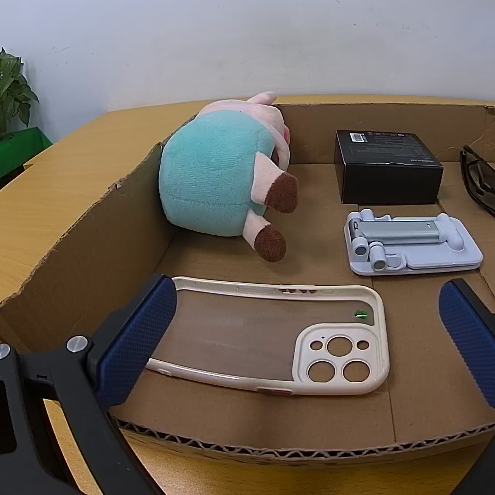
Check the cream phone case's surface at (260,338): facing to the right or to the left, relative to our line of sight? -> Left.
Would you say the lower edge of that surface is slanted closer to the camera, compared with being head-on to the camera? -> Yes.
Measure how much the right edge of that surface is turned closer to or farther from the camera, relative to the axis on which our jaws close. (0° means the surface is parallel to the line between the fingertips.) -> Closer by 2°.
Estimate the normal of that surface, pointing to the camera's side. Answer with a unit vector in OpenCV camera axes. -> (-0.13, -0.77, -0.63)
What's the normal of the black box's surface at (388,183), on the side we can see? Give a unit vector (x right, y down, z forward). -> (-0.18, 0.60, -0.78)
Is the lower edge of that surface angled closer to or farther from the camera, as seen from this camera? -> Farther.
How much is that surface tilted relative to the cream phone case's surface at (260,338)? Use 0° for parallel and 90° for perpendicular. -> 87°.
